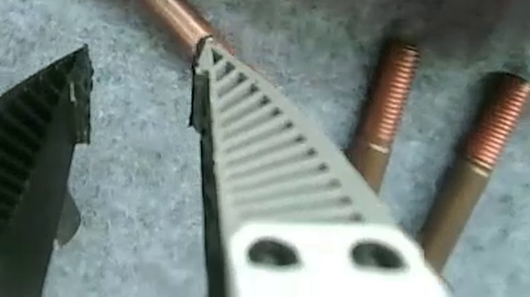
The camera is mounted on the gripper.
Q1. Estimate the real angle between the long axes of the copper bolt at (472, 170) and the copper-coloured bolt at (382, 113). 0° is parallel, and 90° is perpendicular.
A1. 10°

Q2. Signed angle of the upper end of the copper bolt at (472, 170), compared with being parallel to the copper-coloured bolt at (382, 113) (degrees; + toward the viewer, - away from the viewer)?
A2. -7

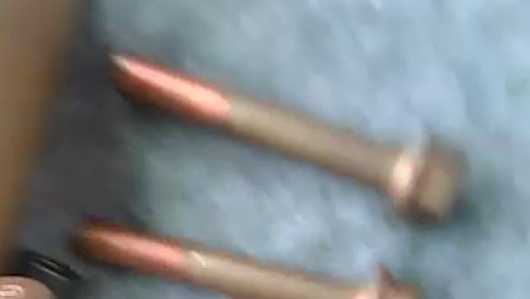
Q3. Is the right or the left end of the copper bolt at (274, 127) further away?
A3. the left end

